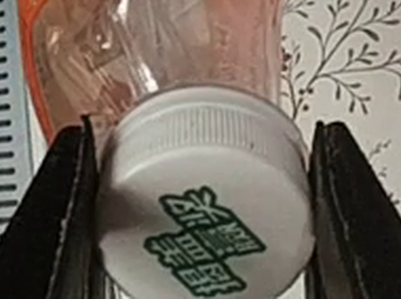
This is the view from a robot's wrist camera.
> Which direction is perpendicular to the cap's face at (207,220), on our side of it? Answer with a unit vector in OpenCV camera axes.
x=0.01, y=0.45, z=-0.89
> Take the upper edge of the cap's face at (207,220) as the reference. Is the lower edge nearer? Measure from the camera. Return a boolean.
false
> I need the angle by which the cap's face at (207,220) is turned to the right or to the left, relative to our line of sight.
right by 1°
